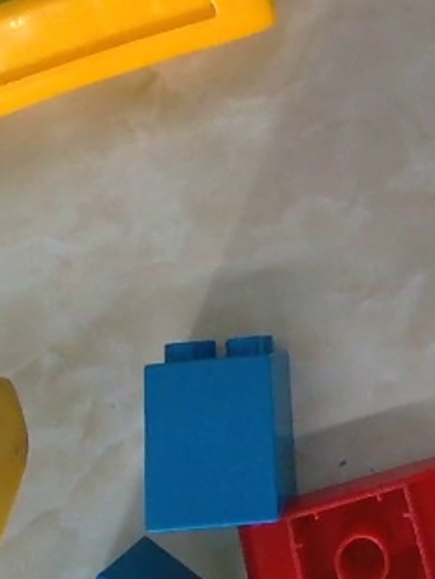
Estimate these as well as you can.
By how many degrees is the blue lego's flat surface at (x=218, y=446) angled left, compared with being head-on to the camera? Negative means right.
13
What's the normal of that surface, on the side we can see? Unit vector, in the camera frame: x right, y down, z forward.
(-0.24, -0.06, -0.97)
